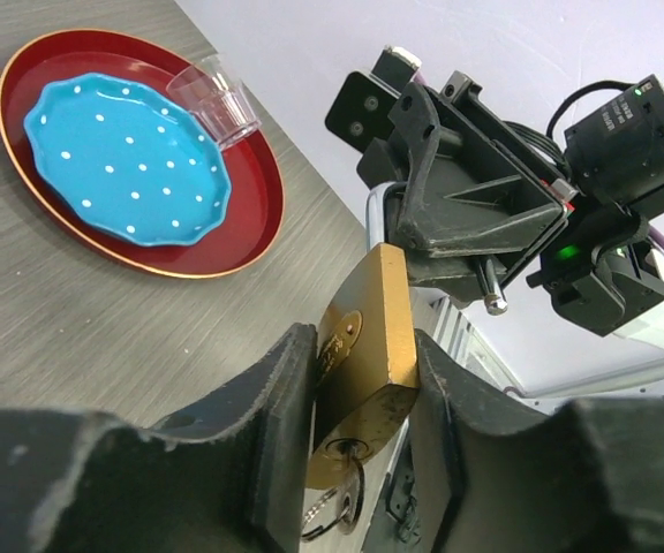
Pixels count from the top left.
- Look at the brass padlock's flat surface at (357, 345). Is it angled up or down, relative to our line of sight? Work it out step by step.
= Normal (right, down, forward): x=-0.85, y=-0.39, z=-0.35
Result: Up.
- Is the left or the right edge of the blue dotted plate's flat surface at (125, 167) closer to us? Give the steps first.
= Normal (right, down, forward): x=0.65, y=-0.37, z=-0.66
Result: The left edge.
